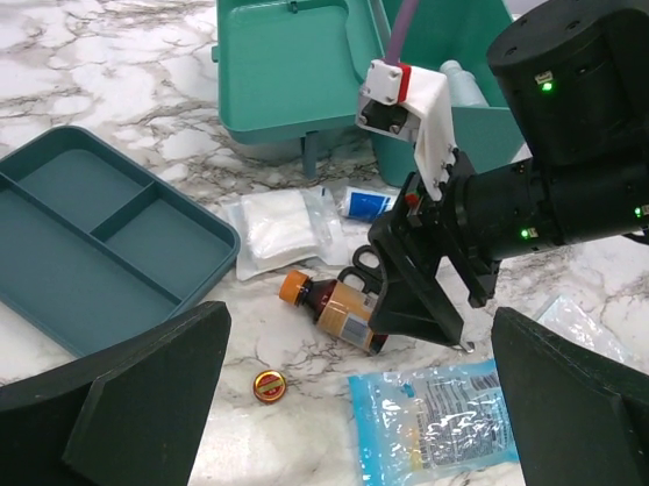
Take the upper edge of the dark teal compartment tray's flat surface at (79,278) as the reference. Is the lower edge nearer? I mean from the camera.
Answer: yes
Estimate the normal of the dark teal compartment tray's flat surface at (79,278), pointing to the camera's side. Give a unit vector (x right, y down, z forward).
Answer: (0.12, -0.52, -0.85)
